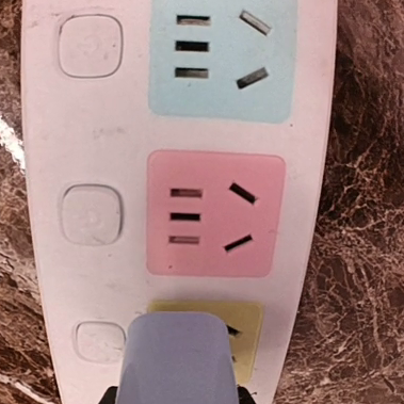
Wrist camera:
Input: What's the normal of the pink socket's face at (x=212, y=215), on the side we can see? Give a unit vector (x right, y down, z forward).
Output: [0.04, 0.34, -0.94]
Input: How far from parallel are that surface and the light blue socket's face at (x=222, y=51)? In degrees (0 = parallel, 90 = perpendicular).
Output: 1°.
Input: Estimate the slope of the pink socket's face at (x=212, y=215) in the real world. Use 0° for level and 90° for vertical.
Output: 3°.
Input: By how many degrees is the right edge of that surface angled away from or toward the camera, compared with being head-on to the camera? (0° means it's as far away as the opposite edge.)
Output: 4° away.
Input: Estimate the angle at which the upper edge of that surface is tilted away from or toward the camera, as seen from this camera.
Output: 22° toward.
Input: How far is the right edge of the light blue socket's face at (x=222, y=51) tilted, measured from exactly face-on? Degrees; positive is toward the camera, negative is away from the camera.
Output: -6
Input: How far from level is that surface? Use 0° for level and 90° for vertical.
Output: 2°.
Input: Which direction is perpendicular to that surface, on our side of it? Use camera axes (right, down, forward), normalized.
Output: [0.05, 0.32, -0.94]
